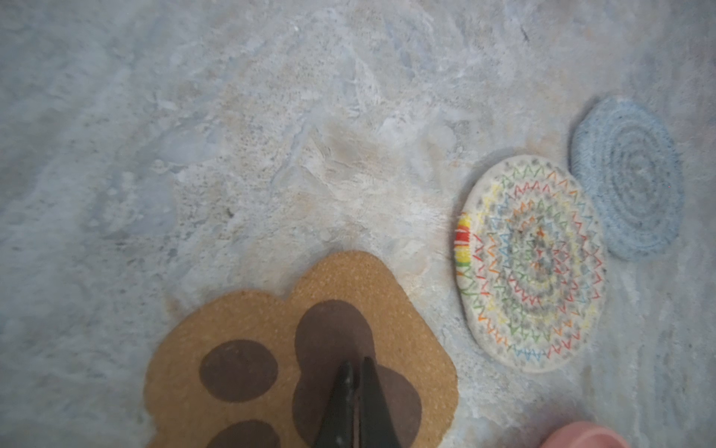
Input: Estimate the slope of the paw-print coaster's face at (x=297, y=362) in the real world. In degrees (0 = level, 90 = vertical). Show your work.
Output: Normal (right, down, forward): x=0.29, y=-0.09, z=-0.95
Up: x=0.31, y=-0.09, z=-0.95
Result: 1°
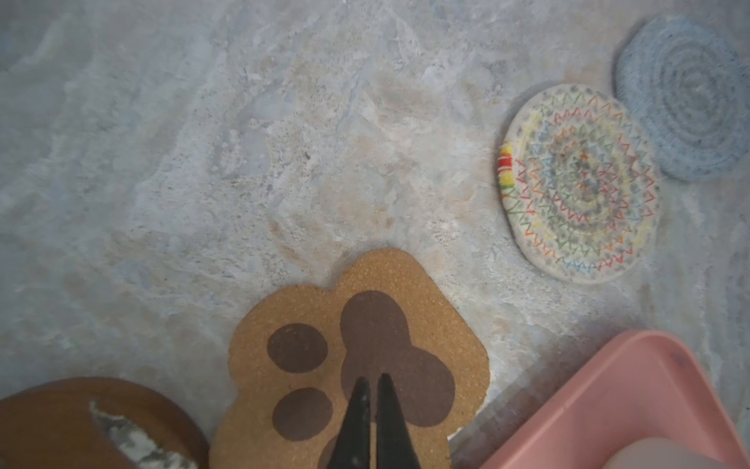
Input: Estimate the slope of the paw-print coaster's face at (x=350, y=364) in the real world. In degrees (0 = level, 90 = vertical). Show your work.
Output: Normal (right, down, forward): x=0.17, y=-0.12, z=-0.98
Up: x=0.19, y=-0.10, z=-0.98
Result: 2°
